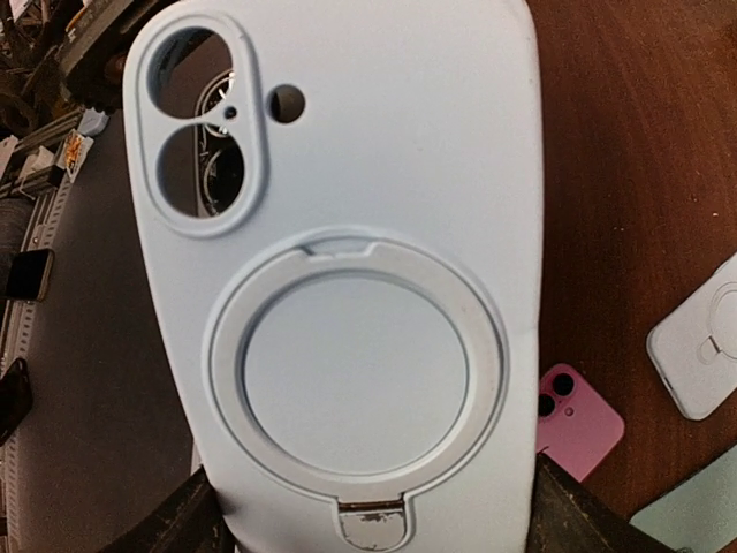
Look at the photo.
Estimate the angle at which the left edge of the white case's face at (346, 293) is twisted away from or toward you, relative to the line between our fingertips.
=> Toward by 1°
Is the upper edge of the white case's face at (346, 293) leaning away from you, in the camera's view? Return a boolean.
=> False
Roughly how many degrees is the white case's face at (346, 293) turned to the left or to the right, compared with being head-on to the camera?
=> Left by 4°
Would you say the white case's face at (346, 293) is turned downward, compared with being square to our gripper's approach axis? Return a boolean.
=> False
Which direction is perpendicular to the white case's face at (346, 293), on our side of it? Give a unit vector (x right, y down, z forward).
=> x=-0.01, y=0.18, z=-0.98
